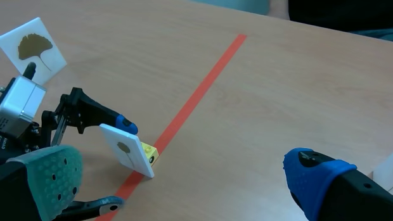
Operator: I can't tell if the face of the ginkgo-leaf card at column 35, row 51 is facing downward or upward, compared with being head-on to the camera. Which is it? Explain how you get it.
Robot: Normal (right, down, forward): [0.90, 0.28, -0.34]
Result: down
